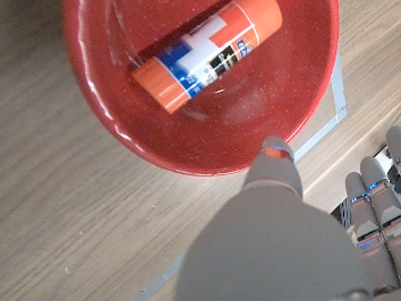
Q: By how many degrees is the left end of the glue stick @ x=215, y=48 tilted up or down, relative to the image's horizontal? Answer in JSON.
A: {"direction": "down", "degrees": 31}
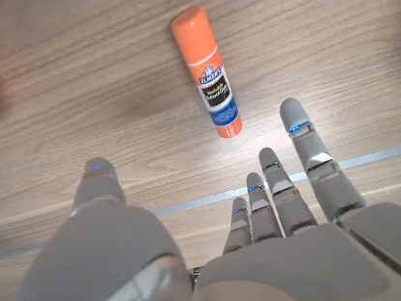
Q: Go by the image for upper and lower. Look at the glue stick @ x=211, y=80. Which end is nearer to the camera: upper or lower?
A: the upper end
